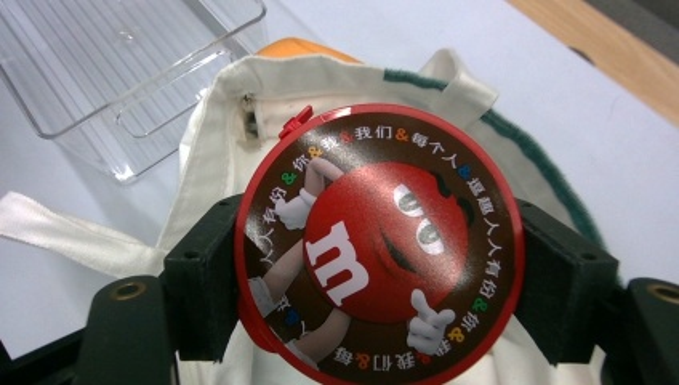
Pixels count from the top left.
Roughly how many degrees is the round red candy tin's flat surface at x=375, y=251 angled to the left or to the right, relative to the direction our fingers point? 0 degrees
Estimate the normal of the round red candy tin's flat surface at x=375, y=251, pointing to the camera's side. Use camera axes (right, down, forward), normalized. [0.01, -0.04, -1.00]
